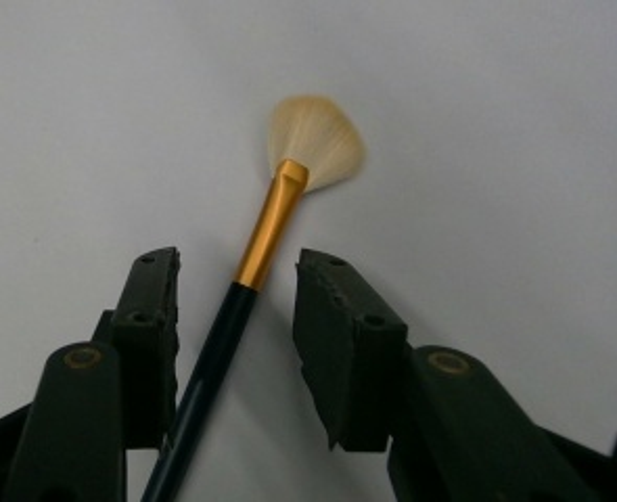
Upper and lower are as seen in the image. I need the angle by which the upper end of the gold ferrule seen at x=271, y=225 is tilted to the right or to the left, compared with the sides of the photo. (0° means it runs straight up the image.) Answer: right by 22°
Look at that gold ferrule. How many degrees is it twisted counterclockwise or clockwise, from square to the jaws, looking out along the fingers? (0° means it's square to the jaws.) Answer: CW by 25°
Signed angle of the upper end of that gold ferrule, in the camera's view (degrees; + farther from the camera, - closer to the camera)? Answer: 15
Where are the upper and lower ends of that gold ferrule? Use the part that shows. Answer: x=296, y=163 and x=246, y=286
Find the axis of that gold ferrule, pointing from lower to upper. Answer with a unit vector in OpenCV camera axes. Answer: (0.34, -0.91, 0.23)
